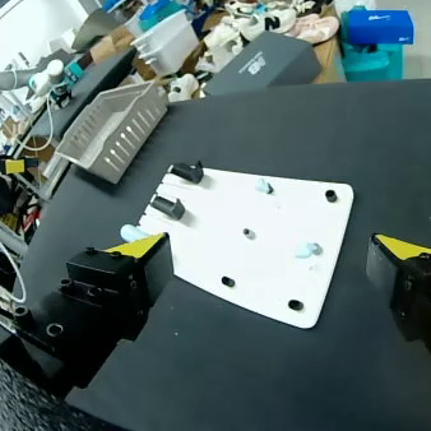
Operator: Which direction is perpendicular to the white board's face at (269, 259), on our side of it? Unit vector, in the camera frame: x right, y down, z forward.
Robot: (-0.53, -0.43, -0.73)
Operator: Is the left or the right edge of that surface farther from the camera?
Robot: Left
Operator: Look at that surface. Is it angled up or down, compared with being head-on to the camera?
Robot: Up
